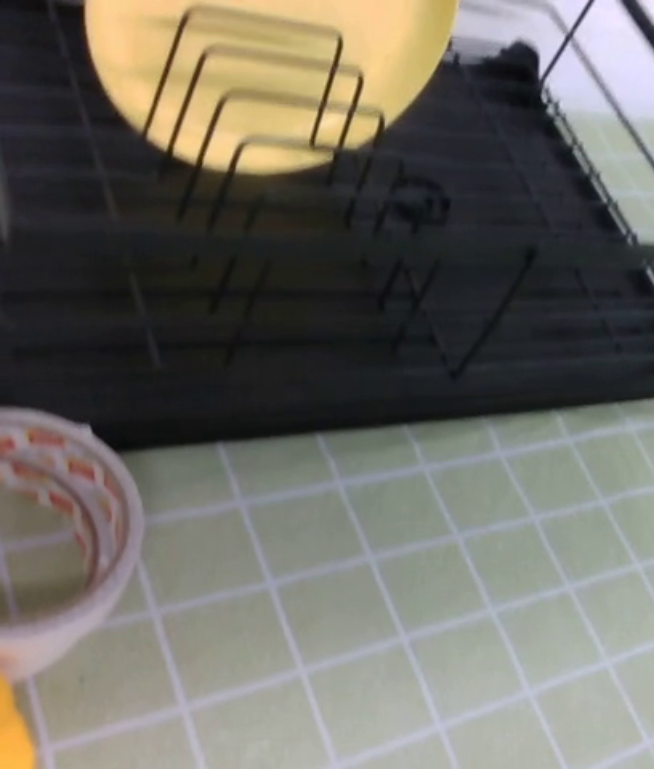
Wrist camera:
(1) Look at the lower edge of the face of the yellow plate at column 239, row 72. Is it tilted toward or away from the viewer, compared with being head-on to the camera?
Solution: away from the viewer
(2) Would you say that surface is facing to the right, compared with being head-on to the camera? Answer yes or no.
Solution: yes
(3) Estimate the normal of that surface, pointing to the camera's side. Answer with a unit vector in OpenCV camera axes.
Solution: x=0.40, y=0.63, z=-0.67
